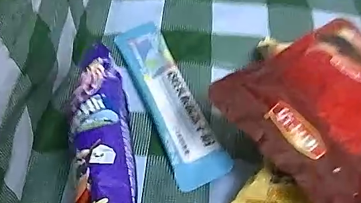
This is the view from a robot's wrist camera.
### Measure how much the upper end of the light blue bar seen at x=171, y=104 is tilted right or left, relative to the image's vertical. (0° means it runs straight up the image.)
28° left.

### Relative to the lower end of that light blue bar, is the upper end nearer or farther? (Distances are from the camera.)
Farther.

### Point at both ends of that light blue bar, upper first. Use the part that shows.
x=129, y=26 and x=212, y=182

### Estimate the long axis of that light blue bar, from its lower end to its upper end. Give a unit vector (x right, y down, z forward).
x=-0.36, y=-0.66, z=0.66

